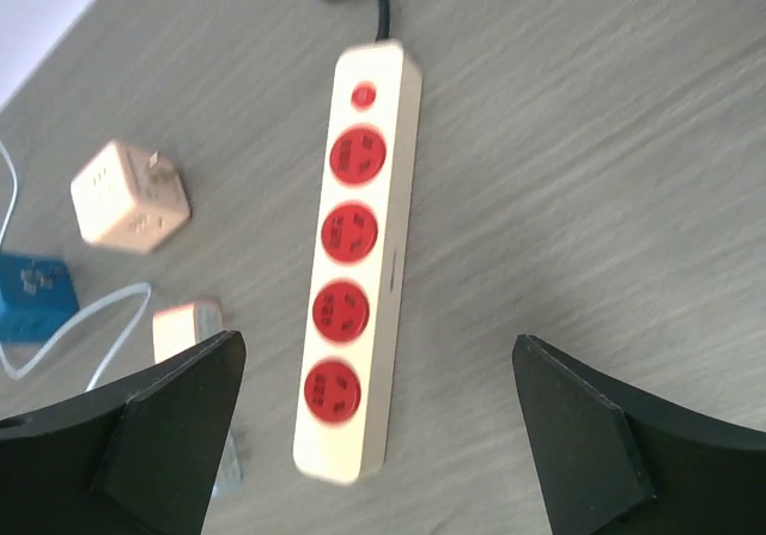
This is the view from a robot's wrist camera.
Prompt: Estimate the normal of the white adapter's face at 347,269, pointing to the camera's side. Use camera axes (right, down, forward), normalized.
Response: (-0.42, -0.13, -0.90)

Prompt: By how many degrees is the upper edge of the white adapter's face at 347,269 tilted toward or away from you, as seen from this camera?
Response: 8° away

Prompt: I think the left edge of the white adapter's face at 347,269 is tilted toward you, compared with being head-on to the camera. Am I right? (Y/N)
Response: N

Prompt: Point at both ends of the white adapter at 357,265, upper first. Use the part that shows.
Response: 377,39 and 338,483

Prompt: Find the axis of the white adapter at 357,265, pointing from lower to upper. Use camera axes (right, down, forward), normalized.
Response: (0.08, -0.99, 0.10)

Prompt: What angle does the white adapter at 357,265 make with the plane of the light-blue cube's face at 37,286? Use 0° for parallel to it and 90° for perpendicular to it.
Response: 34°

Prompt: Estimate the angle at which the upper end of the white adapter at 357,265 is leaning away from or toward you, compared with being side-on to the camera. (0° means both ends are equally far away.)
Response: 7° away

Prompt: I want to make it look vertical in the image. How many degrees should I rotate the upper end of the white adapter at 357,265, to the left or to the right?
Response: Turn it 5° left

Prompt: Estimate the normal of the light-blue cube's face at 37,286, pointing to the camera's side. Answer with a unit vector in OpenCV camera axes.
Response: (0.77, -0.53, -0.35)

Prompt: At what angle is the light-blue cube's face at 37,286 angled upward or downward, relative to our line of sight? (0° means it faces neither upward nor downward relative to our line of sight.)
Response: 34° up

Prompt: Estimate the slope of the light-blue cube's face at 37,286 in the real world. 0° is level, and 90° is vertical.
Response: 89°

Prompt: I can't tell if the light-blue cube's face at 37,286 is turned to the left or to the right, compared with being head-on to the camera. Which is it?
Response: Right

